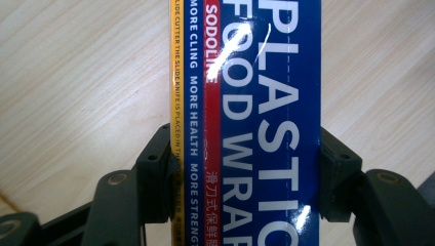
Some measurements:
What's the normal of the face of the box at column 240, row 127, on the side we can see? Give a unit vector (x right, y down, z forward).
(0.06, 0.02, -1.00)
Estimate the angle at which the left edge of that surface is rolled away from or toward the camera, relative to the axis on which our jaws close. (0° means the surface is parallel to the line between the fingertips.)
3 degrees toward
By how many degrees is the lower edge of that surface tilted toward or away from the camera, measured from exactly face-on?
2 degrees away
